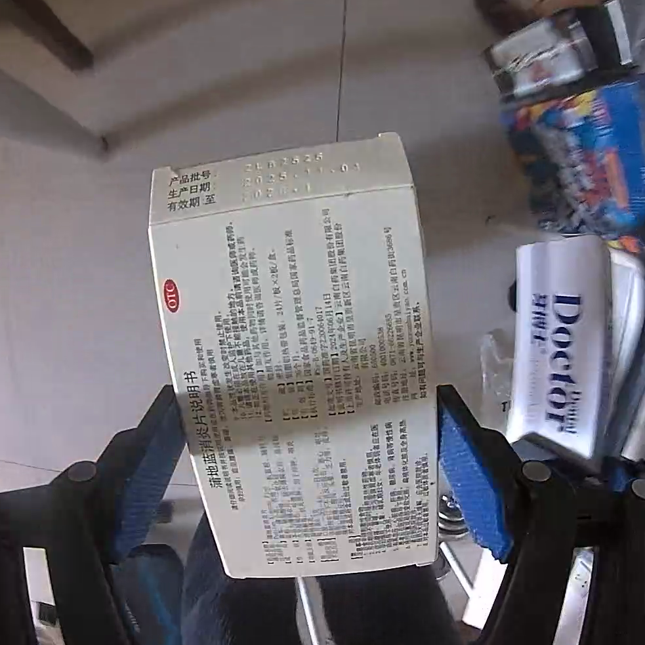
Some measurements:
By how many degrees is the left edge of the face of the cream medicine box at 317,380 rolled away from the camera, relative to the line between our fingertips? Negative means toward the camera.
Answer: 2
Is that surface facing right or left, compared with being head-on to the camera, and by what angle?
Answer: 0°.
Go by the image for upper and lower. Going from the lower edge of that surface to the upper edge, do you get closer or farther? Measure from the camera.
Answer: Closer.
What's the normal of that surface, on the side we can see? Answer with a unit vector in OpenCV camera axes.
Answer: [0.01, 0.18, -0.98]
